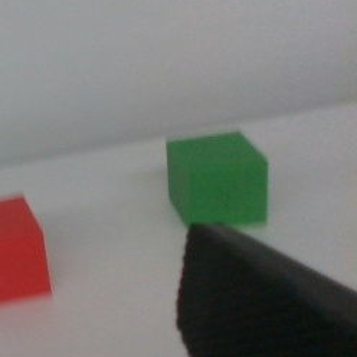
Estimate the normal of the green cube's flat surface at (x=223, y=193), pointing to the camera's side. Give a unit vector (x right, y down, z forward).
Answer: (0.13, 0.45, -0.88)
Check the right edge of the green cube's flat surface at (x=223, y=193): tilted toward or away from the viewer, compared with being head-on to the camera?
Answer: away
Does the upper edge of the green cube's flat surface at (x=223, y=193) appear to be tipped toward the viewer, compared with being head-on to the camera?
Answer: yes
